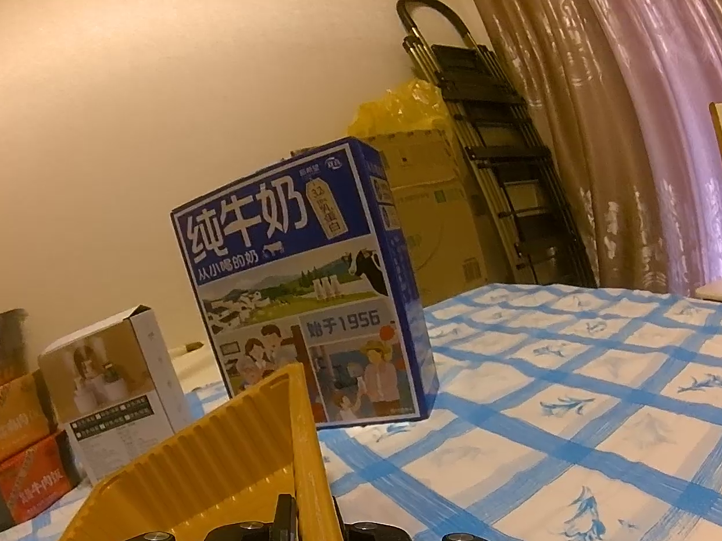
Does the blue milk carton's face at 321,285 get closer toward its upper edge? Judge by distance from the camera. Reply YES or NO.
YES
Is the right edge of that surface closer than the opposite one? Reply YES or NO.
YES
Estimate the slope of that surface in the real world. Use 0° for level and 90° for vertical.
89 deg.
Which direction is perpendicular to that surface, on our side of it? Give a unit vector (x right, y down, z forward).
[-0.28, 0.12, -0.95]
